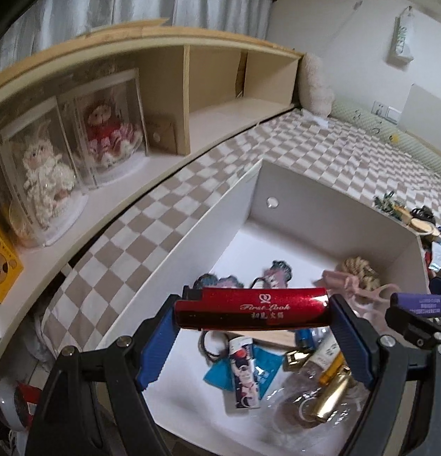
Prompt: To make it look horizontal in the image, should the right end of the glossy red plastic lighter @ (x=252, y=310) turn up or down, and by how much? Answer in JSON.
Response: {"turn": "up", "degrees": 1}

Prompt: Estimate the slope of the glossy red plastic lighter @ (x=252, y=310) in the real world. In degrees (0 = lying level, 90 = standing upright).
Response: 5 deg

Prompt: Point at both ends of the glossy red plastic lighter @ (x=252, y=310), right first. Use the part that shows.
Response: (x=330, y=308) and (x=174, y=305)

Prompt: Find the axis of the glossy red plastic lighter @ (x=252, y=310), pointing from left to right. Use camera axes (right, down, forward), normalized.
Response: (1.00, 0.04, -0.08)

